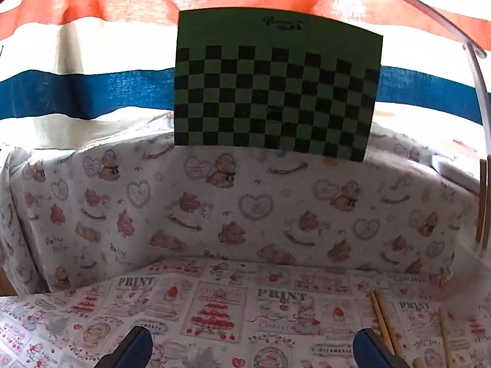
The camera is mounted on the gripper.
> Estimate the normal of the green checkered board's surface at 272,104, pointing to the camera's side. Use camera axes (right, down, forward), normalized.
x=-0.05, y=0.37, z=-0.93
